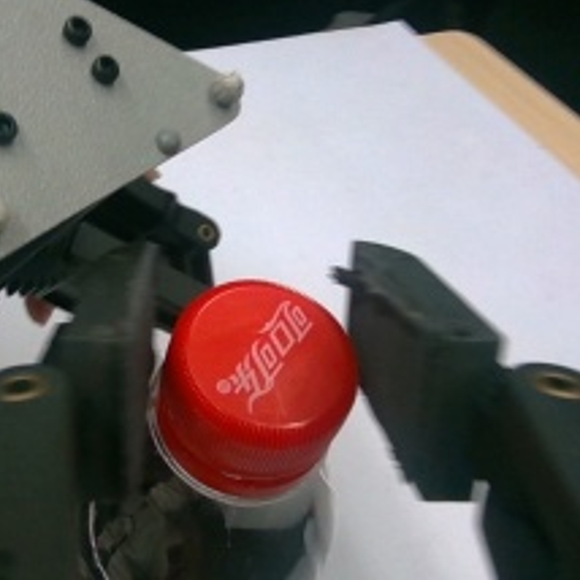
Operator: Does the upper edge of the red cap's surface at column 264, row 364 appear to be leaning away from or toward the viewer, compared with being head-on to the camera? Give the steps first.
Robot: Normal (right, down, forward): [0.32, -0.65, -0.69]
Result: away
